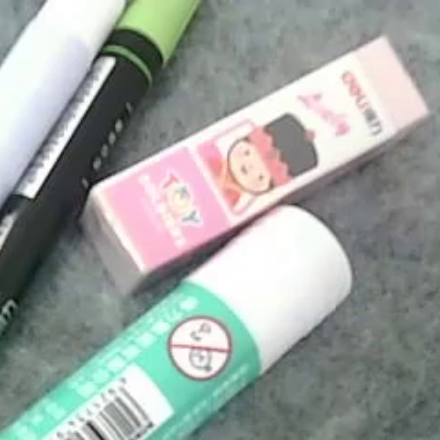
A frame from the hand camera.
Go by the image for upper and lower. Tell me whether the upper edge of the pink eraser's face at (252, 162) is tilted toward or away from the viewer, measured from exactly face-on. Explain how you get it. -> Normal (right, down, forward): (0.32, -0.30, -0.90)
Result: away
